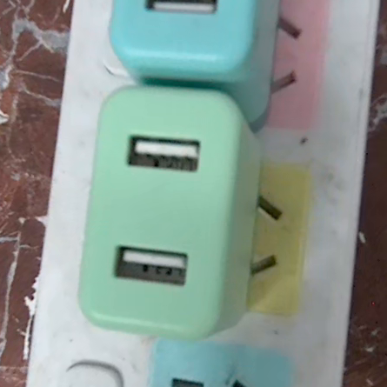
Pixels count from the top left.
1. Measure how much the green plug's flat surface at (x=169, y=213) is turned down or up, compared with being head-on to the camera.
Up by 4 deg
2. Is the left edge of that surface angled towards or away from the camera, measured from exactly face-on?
Away
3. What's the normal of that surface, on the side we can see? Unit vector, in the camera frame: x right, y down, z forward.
(-0.18, -0.10, -0.98)
